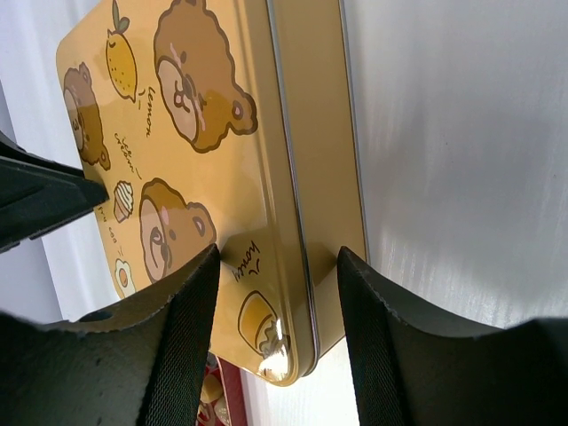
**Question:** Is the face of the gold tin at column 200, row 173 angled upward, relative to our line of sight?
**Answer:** Nope

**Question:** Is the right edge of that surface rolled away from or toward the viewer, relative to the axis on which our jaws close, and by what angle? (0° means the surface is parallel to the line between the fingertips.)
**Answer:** Toward by 41°

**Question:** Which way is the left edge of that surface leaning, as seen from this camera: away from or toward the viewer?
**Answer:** Away

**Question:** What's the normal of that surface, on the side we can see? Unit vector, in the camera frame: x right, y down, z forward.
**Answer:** [-0.66, 0.26, -0.71]

